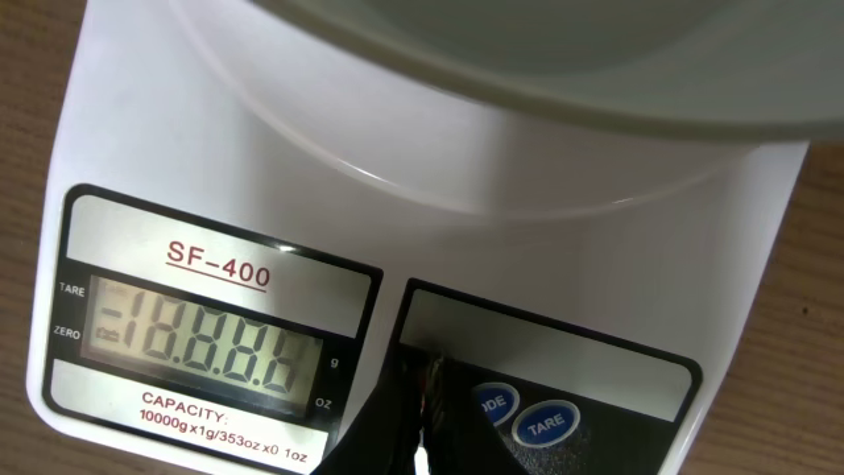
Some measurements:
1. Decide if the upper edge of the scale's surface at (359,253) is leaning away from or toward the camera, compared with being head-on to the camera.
toward
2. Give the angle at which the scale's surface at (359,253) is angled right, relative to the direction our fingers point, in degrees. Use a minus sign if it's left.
-1
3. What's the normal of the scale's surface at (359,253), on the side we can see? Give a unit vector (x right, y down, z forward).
x=-0.02, y=0.16, z=-0.99
